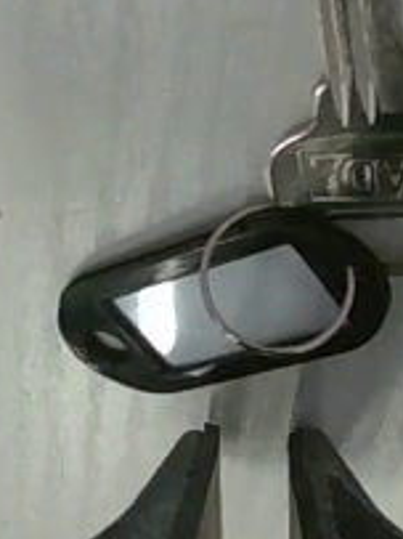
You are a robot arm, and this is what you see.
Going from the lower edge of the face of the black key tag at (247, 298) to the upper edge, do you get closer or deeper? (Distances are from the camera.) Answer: closer
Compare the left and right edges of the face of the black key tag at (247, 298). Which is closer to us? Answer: the right edge
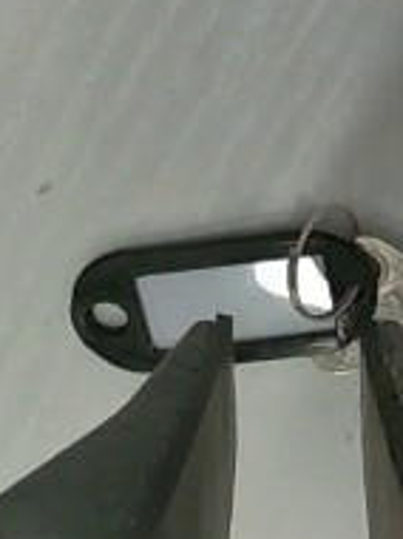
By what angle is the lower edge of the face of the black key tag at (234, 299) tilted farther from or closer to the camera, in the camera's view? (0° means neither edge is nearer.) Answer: 34° farther from the camera
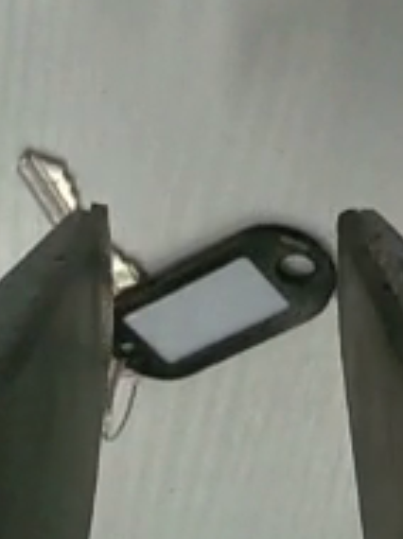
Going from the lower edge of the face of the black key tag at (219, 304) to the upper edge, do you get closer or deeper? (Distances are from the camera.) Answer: closer
